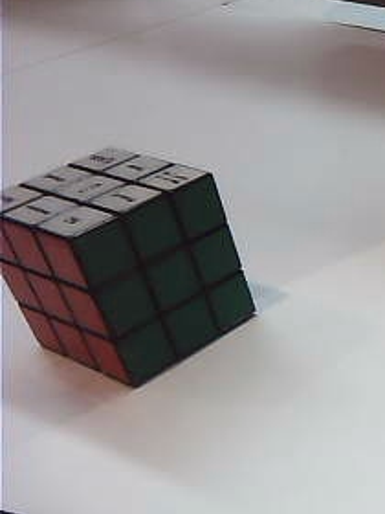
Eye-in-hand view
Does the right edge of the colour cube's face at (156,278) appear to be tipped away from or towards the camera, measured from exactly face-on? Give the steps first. Normal (right, down, forward): [0.59, 0.19, -0.79]
Result: away from the camera
